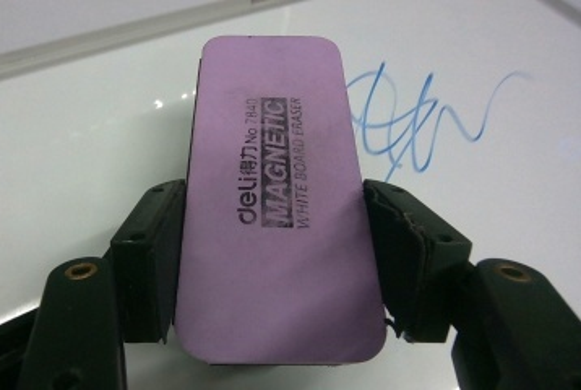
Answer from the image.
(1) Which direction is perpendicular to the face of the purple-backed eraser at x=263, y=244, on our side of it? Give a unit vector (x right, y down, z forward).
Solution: (0.12, -0.34, -0.93)
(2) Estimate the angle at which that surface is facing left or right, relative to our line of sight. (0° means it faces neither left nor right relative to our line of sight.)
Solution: right by 3 degrees
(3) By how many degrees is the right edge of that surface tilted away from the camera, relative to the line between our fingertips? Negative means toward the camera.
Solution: -1
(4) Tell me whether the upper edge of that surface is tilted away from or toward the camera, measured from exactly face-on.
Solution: away
